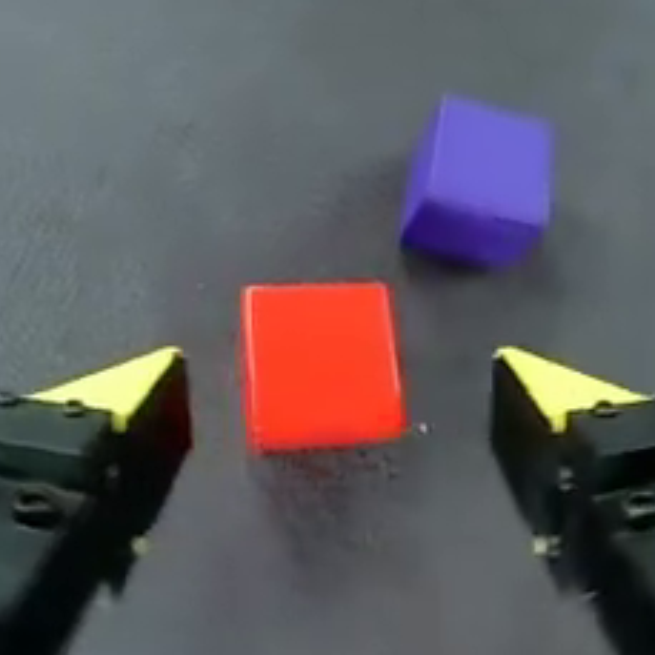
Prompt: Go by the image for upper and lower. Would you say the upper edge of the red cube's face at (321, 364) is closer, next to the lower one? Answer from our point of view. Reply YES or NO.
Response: NO

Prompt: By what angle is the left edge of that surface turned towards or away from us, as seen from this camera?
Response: 7° towards us

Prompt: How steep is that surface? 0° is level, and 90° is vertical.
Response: 3°

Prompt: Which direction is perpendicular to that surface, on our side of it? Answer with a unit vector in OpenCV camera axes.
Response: x=0.12, y=-0.21, z=-0.97

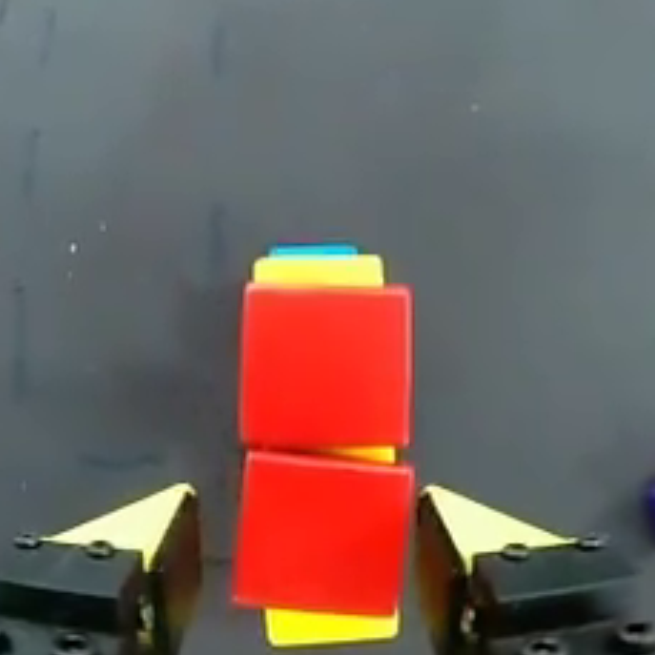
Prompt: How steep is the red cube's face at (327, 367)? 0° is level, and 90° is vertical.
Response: 5°

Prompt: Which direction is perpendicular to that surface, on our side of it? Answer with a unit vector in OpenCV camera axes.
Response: x=0.04, y=-0.05, z=-1.00

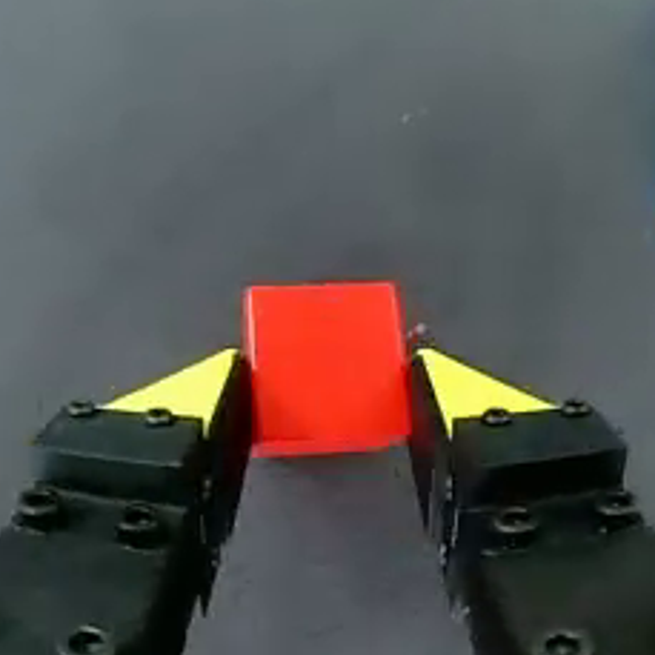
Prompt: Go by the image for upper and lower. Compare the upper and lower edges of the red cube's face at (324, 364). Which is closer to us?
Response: The lower edge

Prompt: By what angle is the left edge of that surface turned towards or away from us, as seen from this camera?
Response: 4° towards us

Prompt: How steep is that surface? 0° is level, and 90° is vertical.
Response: 4°

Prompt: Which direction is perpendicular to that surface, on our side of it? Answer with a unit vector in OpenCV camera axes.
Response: x=0.08, y=-0.34, z=-0.94

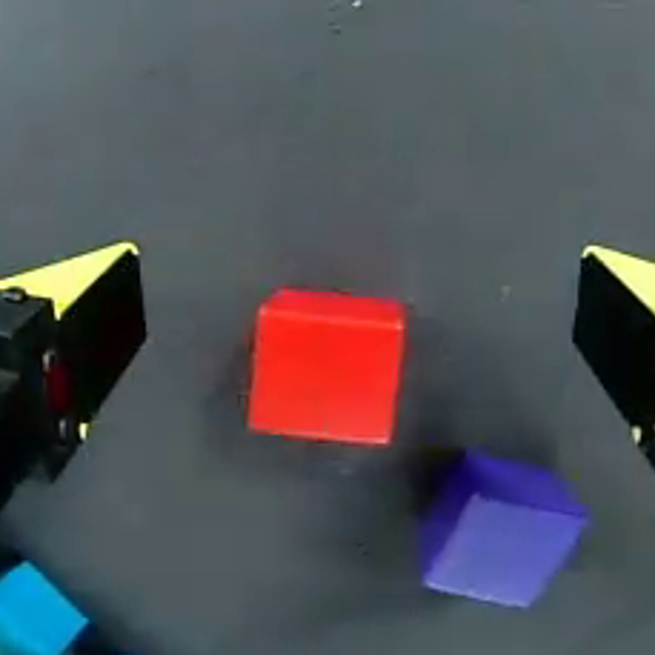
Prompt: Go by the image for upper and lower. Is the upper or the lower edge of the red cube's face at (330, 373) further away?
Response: The lower edge

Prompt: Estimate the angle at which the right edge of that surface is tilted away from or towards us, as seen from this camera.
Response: 4° towards us

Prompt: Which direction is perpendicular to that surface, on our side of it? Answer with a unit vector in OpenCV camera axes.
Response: x=-0.07, y=0.21, z=-0.97

